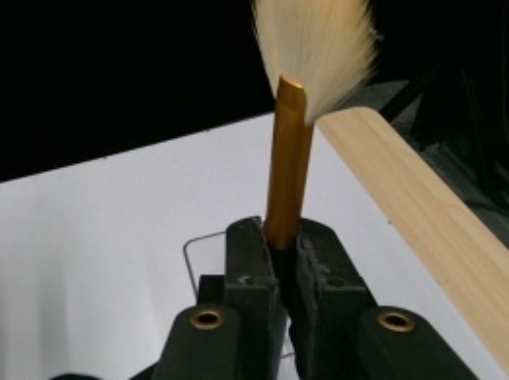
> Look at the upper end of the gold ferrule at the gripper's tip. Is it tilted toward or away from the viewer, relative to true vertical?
Away from the viewer
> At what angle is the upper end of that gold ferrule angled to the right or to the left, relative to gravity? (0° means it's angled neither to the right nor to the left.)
1 degree to the right
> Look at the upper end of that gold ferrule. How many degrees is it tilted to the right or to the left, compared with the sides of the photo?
5 degrees to the right
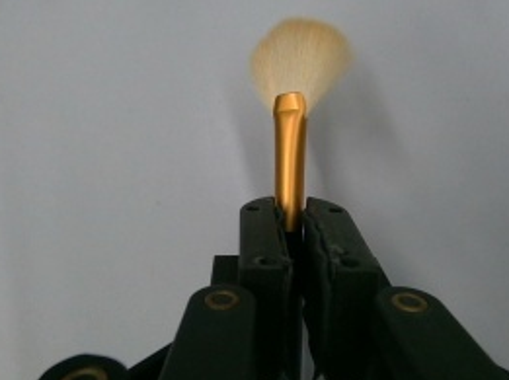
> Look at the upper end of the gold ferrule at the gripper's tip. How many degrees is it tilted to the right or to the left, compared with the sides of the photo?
0 degrees
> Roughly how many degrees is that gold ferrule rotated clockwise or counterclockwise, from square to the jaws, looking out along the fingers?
1 degree counterclockwise
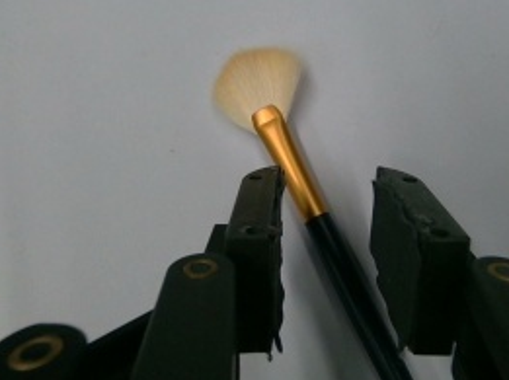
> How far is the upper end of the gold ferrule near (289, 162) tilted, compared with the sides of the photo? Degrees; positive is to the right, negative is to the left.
-28
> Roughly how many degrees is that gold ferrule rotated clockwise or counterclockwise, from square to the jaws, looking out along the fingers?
30 degrees counterclockwise
